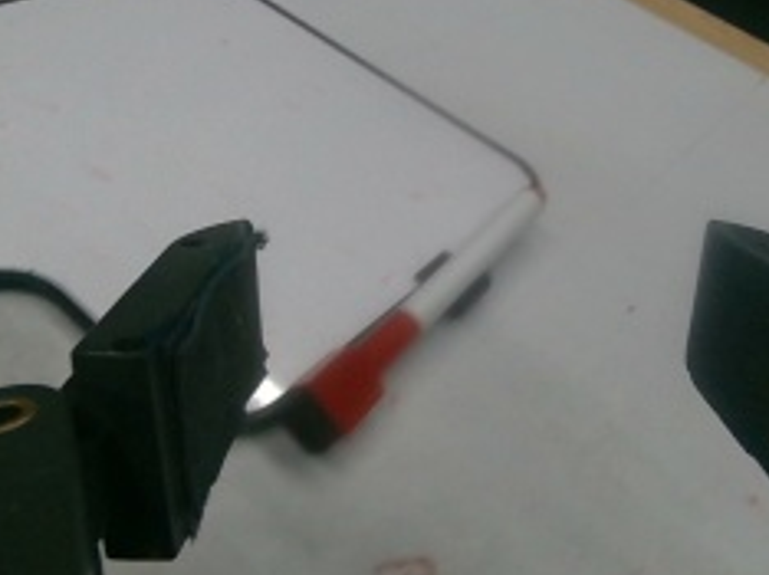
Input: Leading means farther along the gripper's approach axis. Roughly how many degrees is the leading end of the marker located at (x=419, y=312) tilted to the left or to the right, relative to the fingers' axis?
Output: 33° to the right
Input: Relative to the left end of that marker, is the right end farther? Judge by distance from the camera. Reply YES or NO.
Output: YES
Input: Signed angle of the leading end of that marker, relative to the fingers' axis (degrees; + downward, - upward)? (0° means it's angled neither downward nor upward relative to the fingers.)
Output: -15
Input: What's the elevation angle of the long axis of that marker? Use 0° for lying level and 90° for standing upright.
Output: 3°
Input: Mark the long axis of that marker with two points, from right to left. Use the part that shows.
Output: (x=540, y=192) and (x=294, y=434)
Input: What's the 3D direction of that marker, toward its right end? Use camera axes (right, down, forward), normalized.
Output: (0.56, -0.49, 0.67)
